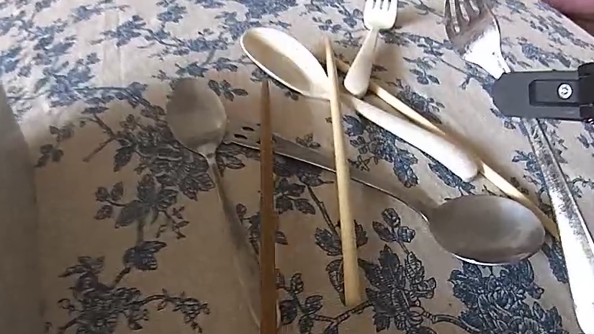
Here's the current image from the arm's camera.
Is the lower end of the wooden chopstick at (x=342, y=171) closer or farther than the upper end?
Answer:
closer
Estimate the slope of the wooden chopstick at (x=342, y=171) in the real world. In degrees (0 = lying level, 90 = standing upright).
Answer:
2°
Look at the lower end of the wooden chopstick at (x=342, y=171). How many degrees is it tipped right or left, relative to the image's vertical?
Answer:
right by 5°
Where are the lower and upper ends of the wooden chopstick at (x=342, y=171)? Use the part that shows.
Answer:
(x=352, y=306) and (x=327, y=37)
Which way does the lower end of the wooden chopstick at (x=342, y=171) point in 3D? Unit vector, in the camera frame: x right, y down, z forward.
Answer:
[-0.01, 0.70, -0.71]
